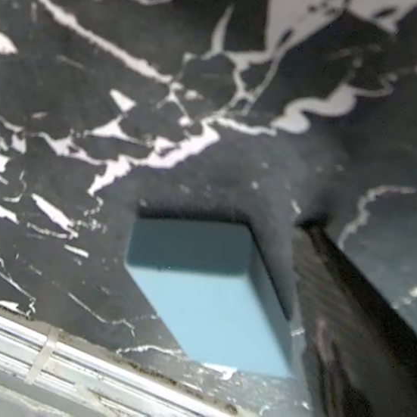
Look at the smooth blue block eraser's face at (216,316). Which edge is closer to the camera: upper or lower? upper
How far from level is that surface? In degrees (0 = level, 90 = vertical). 3 degrees
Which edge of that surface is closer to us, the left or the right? right
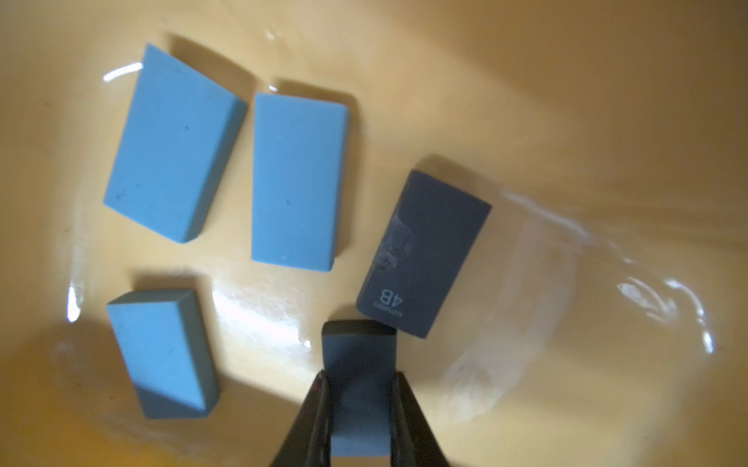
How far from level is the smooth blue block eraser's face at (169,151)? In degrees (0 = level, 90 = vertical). 4 degrees
